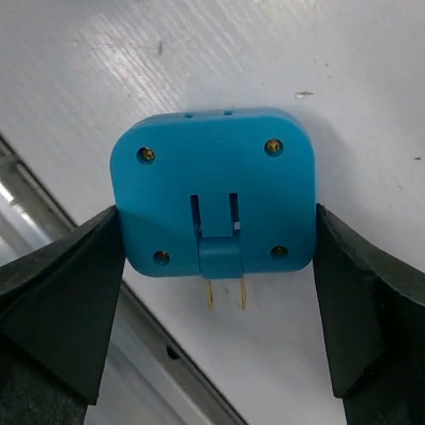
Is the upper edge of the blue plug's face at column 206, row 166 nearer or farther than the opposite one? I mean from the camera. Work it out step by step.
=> Normal (right, down, forward): [-0.08, 0.41, -0.91]
Result: nearer
